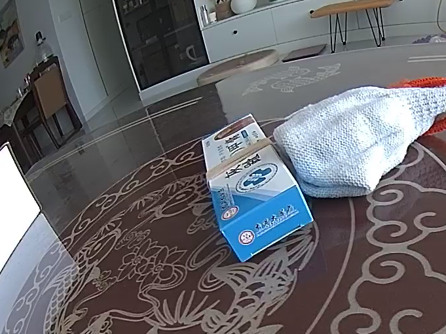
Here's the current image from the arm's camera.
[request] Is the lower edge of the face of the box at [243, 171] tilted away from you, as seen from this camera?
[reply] No
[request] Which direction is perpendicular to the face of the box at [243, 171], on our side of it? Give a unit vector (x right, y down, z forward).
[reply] x=-0.46, y=-0.81, z=-0.36
